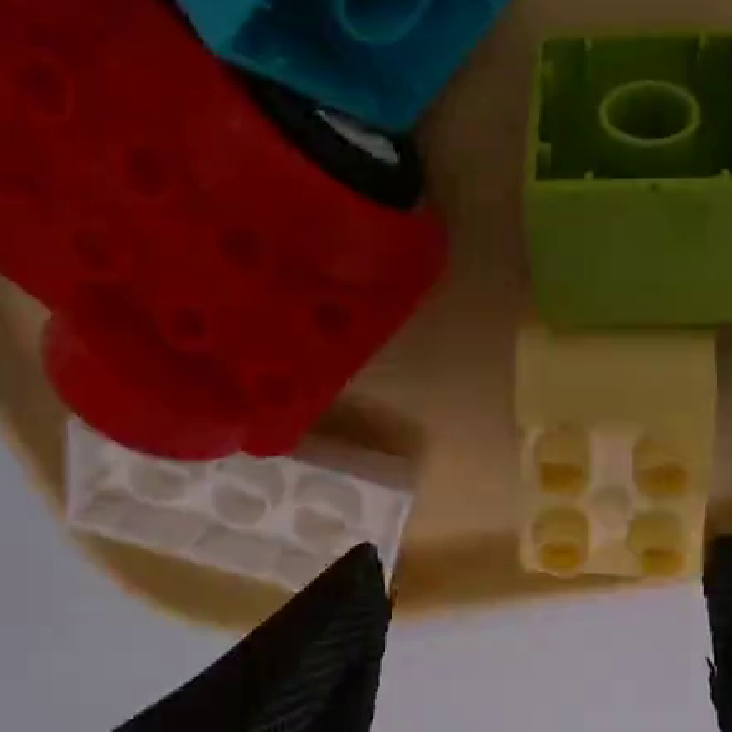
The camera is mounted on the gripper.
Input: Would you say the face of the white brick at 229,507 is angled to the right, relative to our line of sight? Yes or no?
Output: no
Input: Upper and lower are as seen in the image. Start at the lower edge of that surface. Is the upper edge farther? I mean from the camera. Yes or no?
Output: no
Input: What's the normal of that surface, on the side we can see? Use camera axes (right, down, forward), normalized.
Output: [-0.28, 0.47, -0.84]
